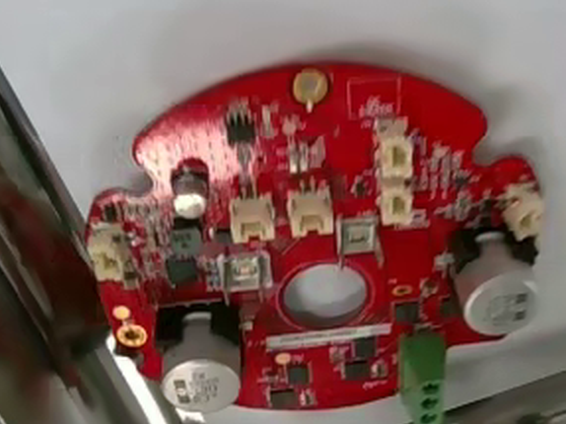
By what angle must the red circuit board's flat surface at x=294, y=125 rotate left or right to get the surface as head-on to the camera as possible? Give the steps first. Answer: Normal (right, down, forward): (0.05, 0.58, -0.82)
Result: turn it left by 4 degrees
